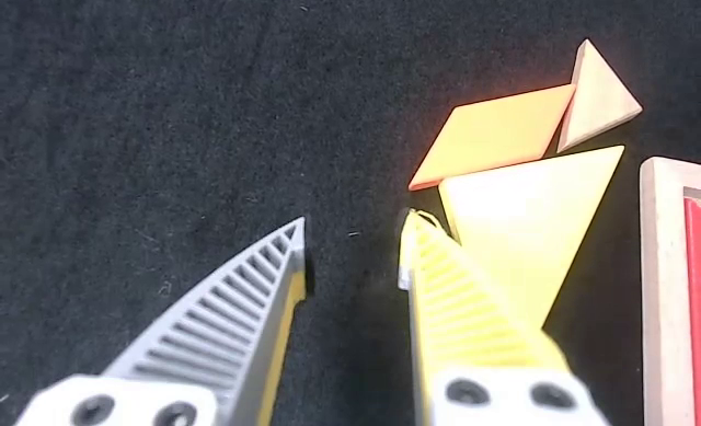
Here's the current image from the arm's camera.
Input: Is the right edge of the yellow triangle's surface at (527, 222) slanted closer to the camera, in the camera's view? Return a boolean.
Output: false
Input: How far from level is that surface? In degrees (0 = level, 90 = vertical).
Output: 1°
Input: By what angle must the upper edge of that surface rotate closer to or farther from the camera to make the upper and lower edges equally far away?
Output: turn it closer to the camera by 16°
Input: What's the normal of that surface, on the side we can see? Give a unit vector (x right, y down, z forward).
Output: x=0.07, y=-0.26, z=-0.96
